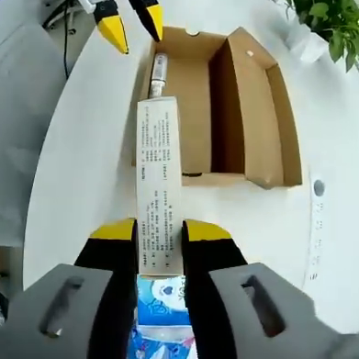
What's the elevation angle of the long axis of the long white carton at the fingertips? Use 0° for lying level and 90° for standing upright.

4°.

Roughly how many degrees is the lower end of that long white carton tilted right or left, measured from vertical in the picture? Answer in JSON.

{"direction": "none", "degrees": 0}

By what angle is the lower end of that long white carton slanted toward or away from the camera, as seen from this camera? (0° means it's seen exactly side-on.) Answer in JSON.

{"direction": "toward", "degrees": 5}

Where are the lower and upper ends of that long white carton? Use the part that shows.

(158,276) and (158,96)

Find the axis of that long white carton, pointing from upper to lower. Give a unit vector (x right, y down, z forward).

x=0.02, y=0.99, z=-0.11

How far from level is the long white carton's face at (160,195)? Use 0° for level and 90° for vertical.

10°.

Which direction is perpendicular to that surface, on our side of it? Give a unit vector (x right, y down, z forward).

x=-0.02, y=-0.11, z=-0.99

